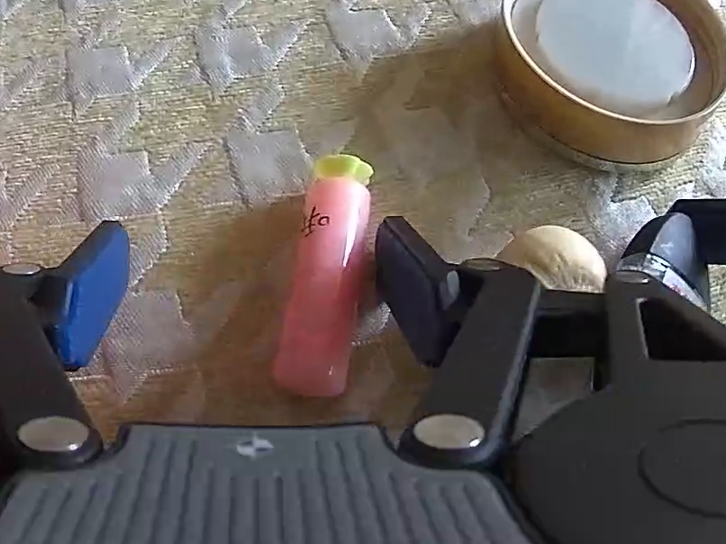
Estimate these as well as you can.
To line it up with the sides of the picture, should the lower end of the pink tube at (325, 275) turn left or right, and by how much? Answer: turn it 8° right
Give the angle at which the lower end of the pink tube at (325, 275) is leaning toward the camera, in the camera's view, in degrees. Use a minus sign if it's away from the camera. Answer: 18
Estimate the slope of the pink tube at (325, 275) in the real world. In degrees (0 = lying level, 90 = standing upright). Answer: 7°
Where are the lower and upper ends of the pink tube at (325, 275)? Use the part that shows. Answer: (307, 395) and (340, 153)
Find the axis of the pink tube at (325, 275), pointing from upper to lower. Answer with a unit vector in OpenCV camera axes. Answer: (-0.10, 0.94, -0.31)
